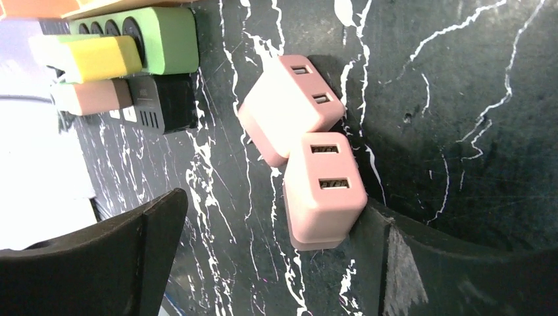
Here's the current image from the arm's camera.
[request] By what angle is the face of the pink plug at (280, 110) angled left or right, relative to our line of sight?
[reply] 40° left
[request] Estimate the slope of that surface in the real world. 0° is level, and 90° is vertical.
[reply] 9°
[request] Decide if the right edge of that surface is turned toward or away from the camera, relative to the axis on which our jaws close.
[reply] toward
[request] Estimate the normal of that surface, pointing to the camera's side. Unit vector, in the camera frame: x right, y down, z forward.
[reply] [-0.65, 0.15, -0.75]
